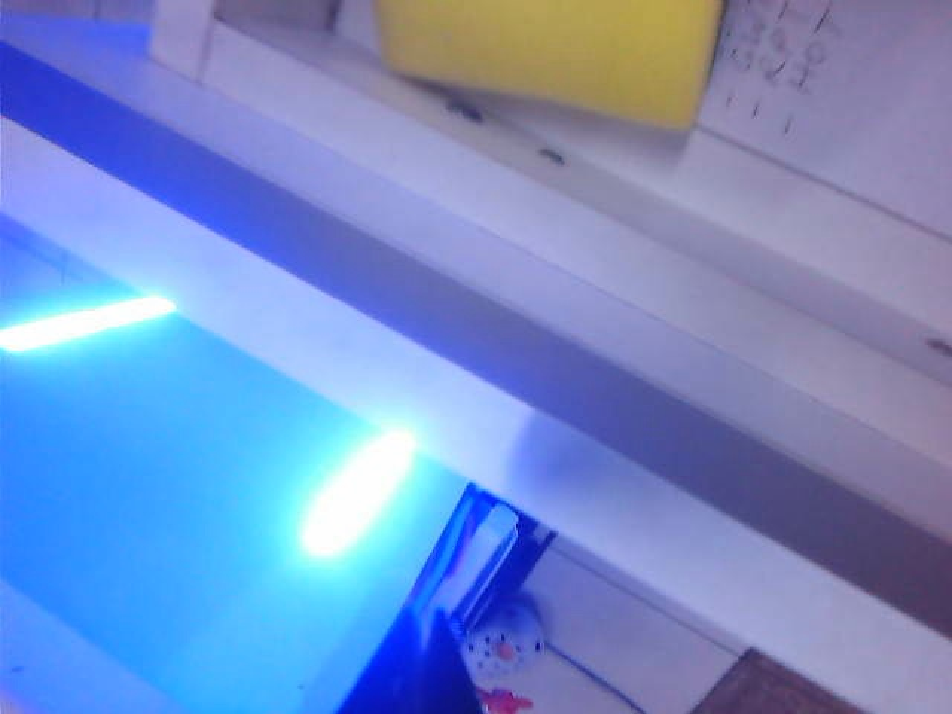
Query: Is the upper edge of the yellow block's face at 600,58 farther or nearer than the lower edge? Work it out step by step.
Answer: Normal (right, down, forward): [-0.33, 0.79, -0.51]
Result: Nearer.
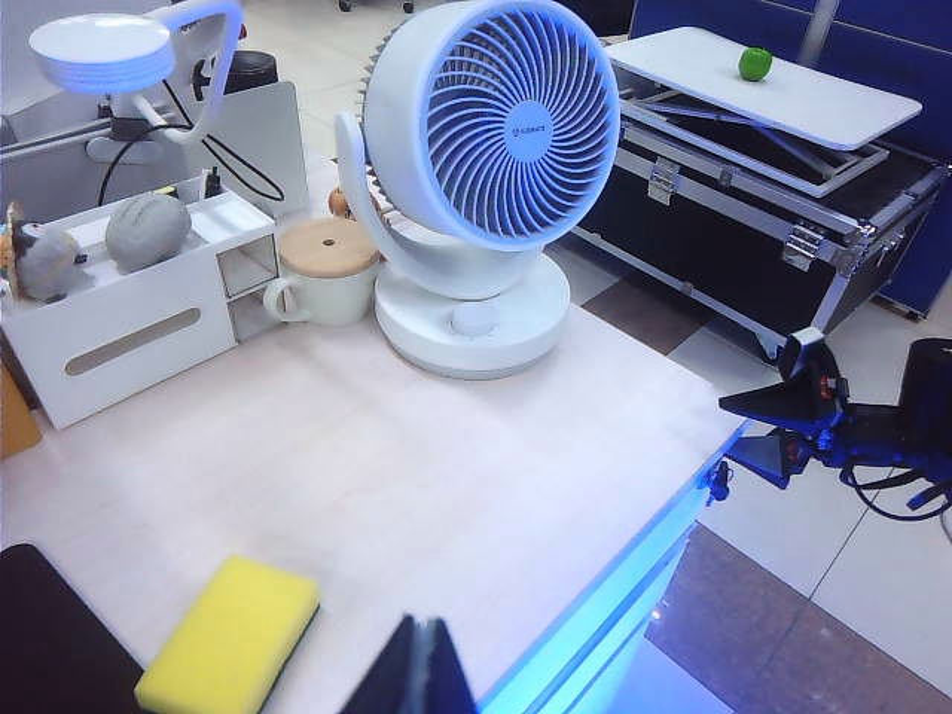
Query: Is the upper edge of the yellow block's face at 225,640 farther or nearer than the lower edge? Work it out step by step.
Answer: Normal (right, down, forward): [0.11, -0.75, -0.66]
Result: Farther.
